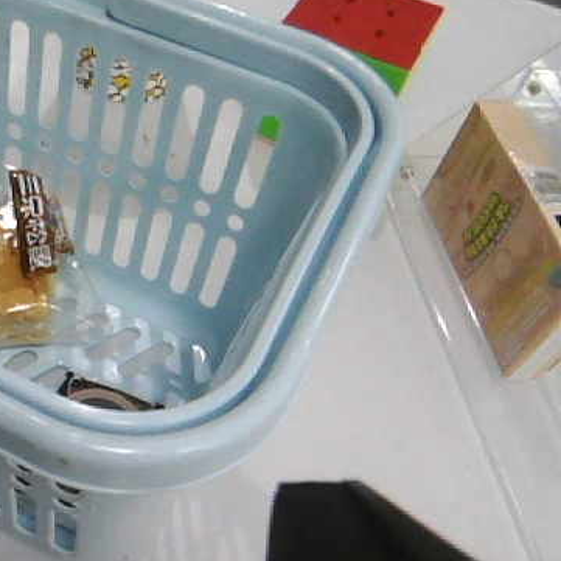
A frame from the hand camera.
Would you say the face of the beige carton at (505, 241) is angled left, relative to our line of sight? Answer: Yes.
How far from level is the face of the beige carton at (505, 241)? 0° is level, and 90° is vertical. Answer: 90 degrees.
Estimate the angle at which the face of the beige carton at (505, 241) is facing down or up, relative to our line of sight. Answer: 4 degrees up.
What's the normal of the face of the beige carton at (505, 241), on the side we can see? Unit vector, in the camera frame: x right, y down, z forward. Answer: [-0.94, -0.01, -0.34]
